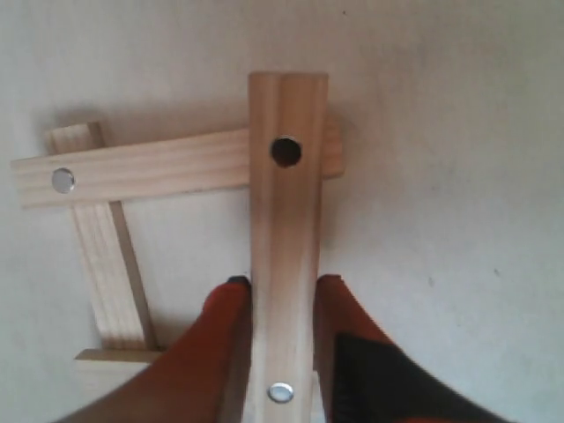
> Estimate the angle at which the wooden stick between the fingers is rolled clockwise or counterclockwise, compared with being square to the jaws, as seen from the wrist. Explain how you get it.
Ends: upper x=284, y=73; lower x=283, y=422
Axis, lower to upper (right, down, forward): [0.00, -0.95, -0.32]
Fingers: [0.00, -0.39, 0.92]
Result: 0 degrees
